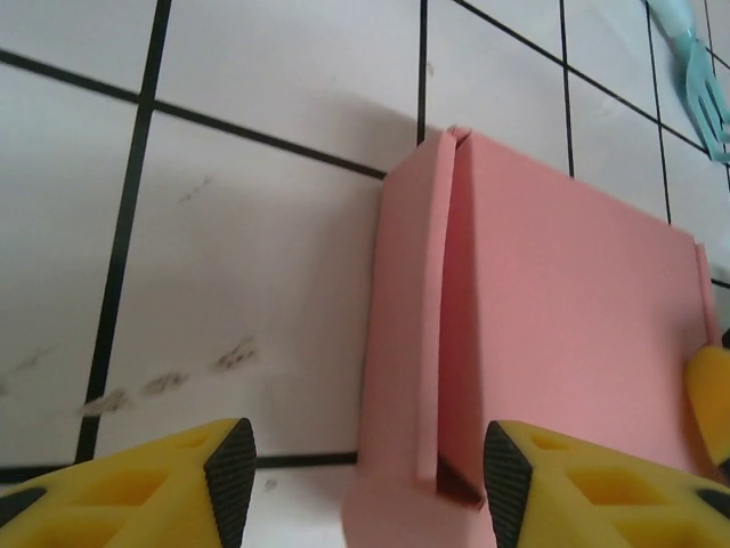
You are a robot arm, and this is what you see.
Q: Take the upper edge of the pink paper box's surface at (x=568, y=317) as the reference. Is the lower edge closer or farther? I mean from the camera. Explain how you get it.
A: Normal (right, down, forward): x=0.51, y=-0.23, z=-0.83
Result: closer
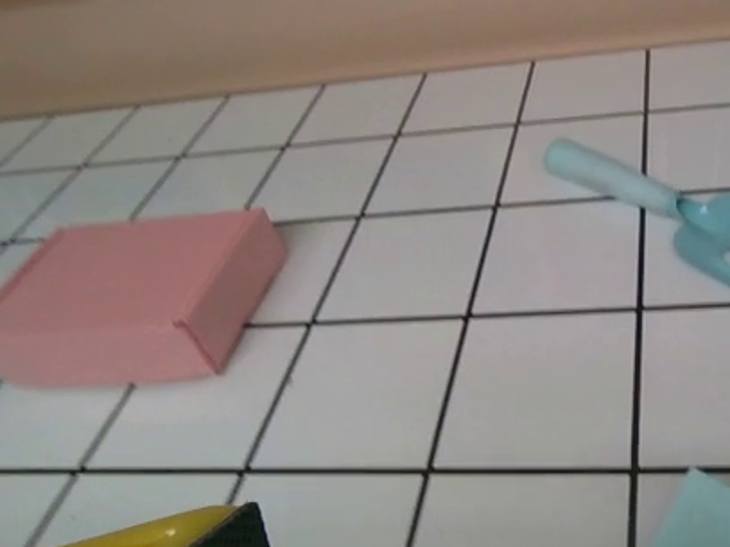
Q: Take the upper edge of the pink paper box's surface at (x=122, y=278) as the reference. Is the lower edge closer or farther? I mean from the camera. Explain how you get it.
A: Normal (right, down, forward): x=-0.36, y=-0.71, z=-0.61
Result: closer
